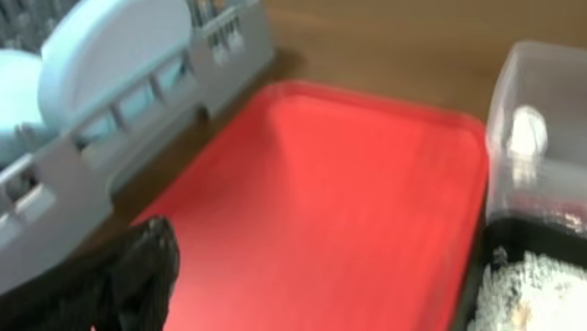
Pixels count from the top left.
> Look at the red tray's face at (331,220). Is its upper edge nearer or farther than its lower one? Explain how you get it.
Normal (right, down, forward): [-0.16, -0.70, -0.70]
Result: farther
